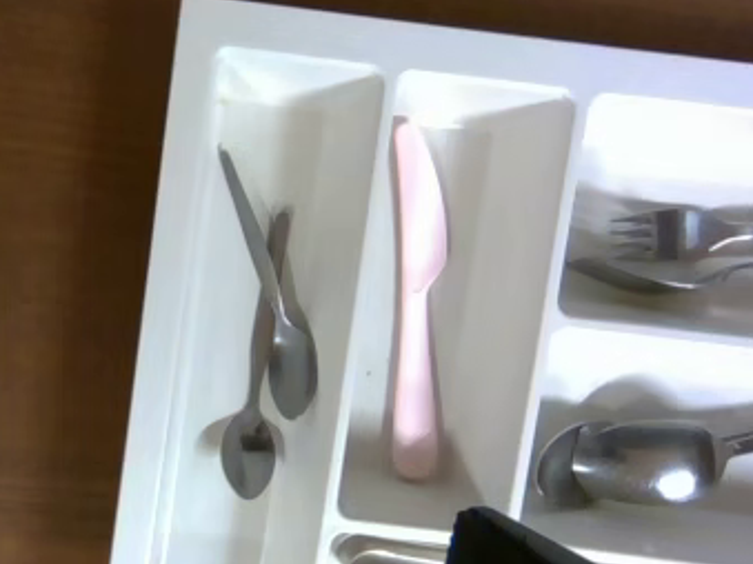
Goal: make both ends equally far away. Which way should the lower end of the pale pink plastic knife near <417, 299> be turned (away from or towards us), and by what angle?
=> Turn it towards us by 4°.
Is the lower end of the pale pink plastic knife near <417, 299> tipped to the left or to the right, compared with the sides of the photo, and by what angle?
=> To the left by 1°.
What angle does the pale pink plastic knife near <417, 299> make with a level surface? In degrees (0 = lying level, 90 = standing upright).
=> 0°.
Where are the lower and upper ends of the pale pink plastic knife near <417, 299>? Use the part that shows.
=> <412, 477> and <421, 121>
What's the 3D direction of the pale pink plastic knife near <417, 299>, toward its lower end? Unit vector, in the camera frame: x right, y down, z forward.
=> x=-0.02, y=1.00, z=0.05
